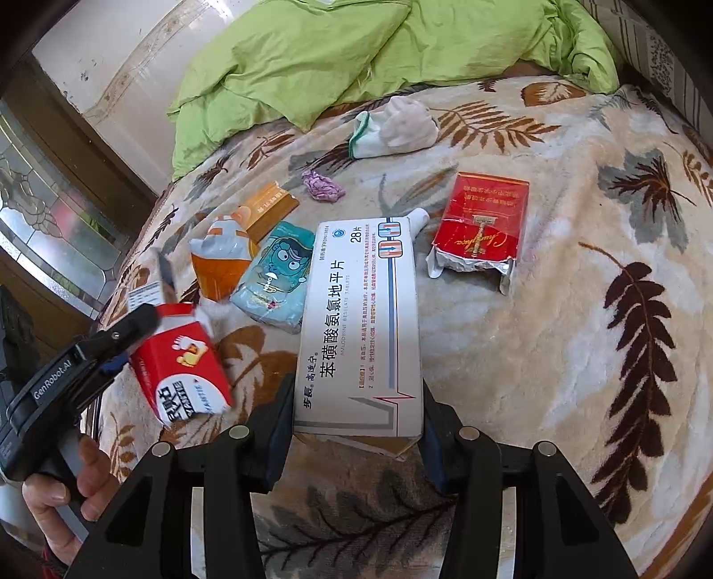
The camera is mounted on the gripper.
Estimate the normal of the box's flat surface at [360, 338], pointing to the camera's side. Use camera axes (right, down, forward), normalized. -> [-0.21, -0.54, -0.82]
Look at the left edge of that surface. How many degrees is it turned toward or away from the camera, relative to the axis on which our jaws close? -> Away by 13°.
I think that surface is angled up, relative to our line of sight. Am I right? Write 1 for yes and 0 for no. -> 1
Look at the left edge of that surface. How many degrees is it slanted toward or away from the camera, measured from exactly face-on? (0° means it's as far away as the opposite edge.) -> Away by 12°.
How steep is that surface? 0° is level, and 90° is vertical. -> 9°.
